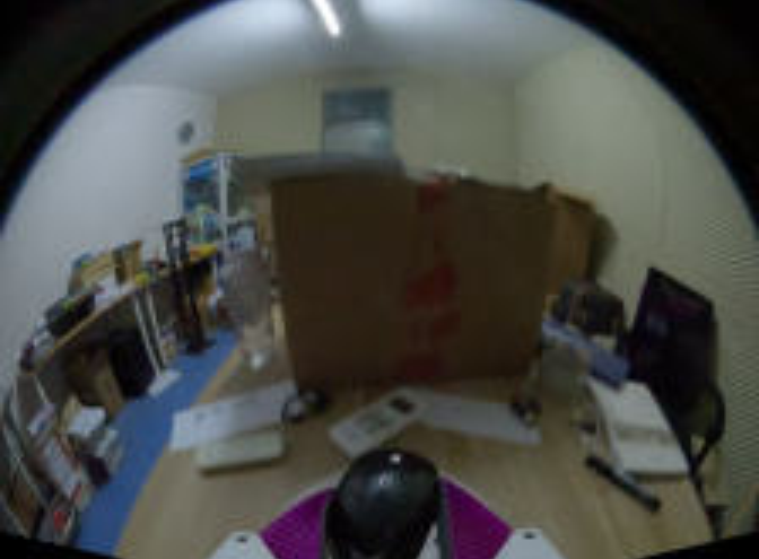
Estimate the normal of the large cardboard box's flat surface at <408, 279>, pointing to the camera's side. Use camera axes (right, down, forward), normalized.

(0.13, 0.26, -0.96)

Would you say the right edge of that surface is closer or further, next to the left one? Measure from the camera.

Further

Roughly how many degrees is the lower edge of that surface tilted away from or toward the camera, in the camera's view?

15° away from the camera

